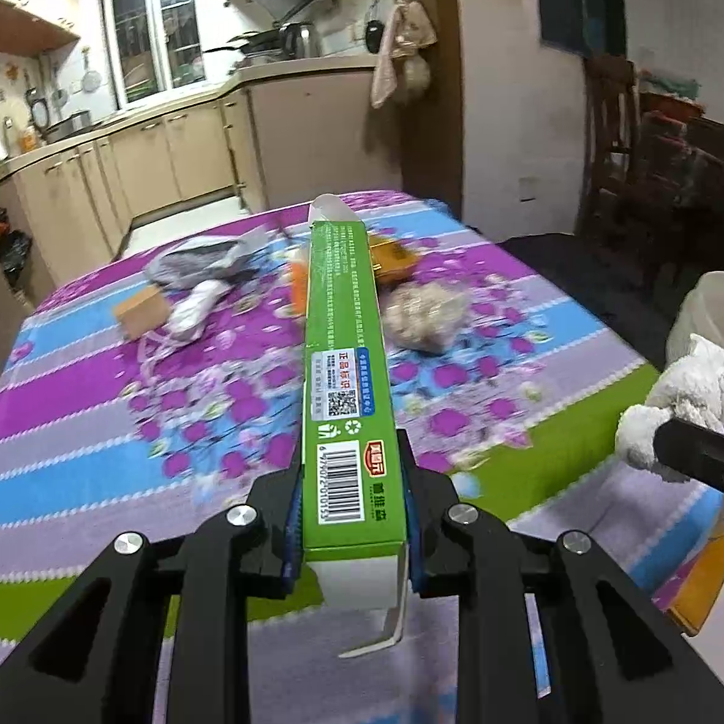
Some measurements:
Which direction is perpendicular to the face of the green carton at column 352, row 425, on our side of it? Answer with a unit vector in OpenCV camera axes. (-0.06, -0.63, -0.77)
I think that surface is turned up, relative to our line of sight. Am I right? yes
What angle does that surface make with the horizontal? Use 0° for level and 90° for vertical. 7°
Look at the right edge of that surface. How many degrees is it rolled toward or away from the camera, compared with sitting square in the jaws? toward the camera by 5°
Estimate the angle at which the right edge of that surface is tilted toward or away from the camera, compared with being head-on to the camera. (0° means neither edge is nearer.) toward the camera by 5°
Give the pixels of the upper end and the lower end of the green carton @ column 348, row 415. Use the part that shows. column 340, row 219 and column 358, row 610
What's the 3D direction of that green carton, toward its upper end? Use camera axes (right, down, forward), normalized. (-0.06, -0.77, 0.63)
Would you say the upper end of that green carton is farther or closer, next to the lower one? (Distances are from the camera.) farther
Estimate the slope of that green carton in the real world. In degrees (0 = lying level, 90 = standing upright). 8°
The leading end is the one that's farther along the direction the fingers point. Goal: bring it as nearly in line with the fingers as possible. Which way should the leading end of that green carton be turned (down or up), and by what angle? turn it down by 34°
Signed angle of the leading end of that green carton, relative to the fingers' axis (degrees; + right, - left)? -3
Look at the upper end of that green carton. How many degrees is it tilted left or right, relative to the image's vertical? left by 3°
